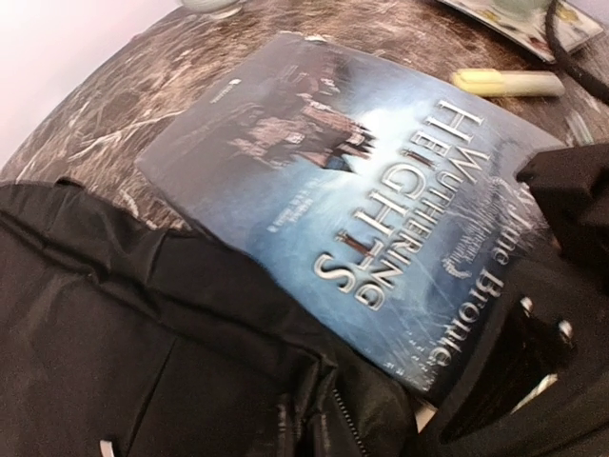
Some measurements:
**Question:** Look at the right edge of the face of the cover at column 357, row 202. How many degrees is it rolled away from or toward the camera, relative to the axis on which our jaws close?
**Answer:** 11° toward.

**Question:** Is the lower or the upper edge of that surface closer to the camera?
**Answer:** Lower.

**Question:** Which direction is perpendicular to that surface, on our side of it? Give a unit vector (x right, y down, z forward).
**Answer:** x=-0.19, y=-0.43, z=-0.88

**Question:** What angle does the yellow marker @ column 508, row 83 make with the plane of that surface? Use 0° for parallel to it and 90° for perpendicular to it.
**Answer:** 5°.

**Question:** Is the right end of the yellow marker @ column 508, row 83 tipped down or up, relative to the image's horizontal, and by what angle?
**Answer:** 2° down.

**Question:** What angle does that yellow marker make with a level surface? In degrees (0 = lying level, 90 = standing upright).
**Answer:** 3°.

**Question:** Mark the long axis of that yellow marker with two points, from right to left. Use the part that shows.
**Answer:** column 564, row 86 and column 451, row 83

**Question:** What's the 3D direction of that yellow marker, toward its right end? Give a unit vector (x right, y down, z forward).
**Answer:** x=0.99, y=-0.13, z=-0.06

